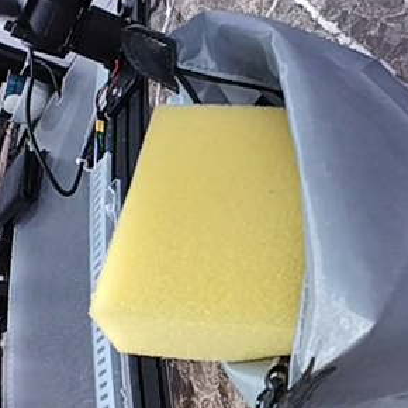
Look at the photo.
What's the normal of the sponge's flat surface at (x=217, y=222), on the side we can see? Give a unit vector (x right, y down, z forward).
(-0.14, -0.60, -0.79)
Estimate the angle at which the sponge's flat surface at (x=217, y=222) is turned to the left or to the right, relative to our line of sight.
8° left
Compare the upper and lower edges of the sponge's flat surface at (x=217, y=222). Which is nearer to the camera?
Lower
